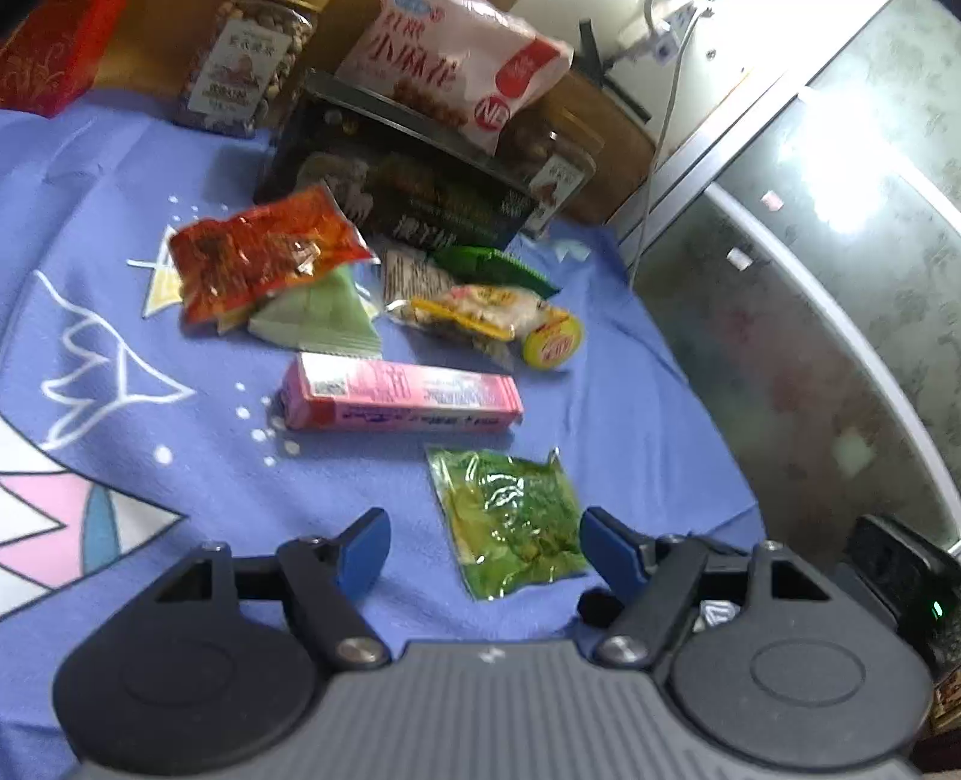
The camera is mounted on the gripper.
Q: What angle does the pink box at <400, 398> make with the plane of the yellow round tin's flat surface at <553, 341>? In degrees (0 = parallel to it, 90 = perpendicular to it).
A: 9°
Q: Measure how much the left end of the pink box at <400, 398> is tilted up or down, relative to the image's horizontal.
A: Up by 4°
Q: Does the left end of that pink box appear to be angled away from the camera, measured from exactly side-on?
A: No
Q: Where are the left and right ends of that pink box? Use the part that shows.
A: <278, 390> and <523, 407>
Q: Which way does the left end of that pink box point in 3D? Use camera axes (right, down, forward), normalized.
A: x=-0.73, y=-0.07, z=-0.68
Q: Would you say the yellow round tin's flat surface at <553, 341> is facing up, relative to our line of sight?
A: No
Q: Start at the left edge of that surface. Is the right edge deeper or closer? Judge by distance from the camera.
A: Deeper
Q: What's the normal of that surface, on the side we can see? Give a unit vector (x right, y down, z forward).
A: x=0.42, y=0.51, z=-0.75
